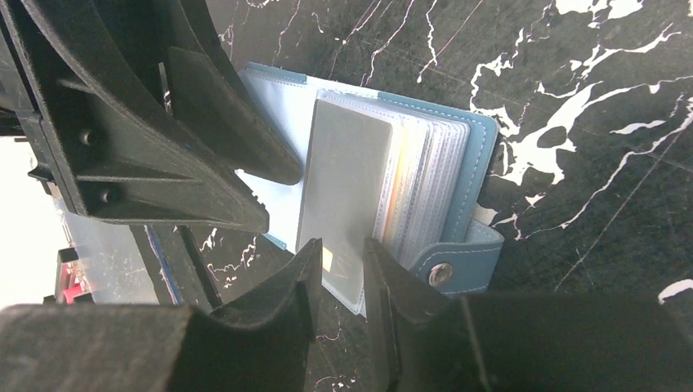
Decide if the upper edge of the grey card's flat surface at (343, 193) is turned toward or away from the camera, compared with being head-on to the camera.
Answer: Toward the camera
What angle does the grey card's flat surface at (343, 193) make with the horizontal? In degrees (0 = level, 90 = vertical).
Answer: 7 deg
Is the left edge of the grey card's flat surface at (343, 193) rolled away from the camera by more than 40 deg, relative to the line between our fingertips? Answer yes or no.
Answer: Yes
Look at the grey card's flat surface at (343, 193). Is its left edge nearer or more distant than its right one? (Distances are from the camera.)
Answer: More distant
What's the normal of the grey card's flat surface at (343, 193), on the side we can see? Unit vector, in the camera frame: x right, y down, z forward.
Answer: (-0.75, 0.13, -0.65)
